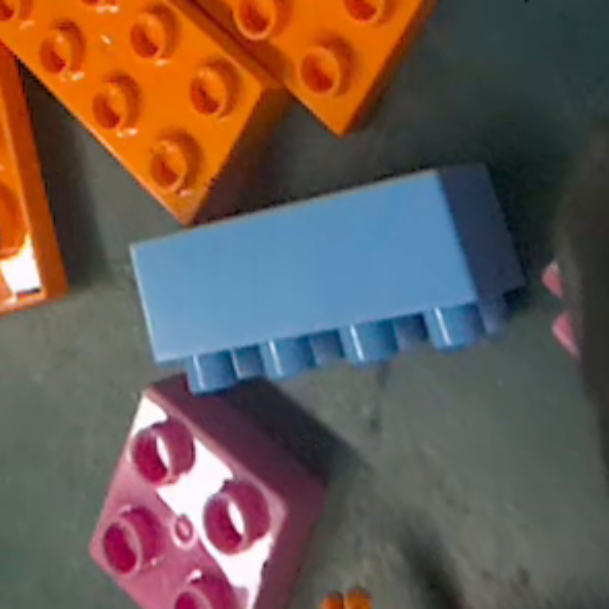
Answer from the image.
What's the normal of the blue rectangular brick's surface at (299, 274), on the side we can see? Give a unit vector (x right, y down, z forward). [-0.36, 0.12, -0.93]
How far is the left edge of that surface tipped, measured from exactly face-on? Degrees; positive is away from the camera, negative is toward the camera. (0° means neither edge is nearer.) 21
